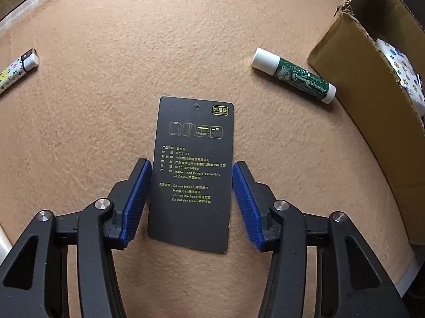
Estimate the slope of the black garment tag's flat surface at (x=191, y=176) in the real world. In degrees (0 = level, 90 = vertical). 1°.
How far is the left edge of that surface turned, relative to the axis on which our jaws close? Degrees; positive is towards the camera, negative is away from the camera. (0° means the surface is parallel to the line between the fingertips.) 1
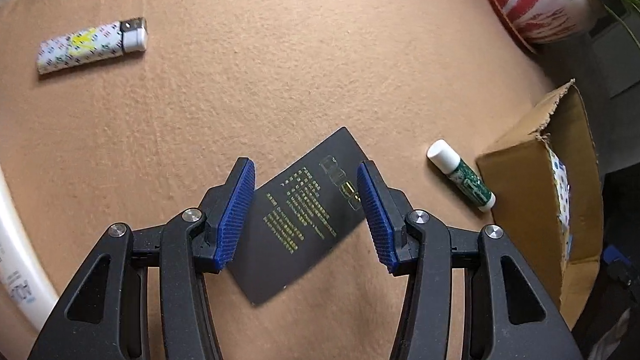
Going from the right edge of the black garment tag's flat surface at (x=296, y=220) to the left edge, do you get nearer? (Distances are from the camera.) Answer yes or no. Yes.
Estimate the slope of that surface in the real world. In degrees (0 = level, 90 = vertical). 1°.
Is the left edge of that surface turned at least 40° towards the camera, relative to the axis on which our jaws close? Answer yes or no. No.
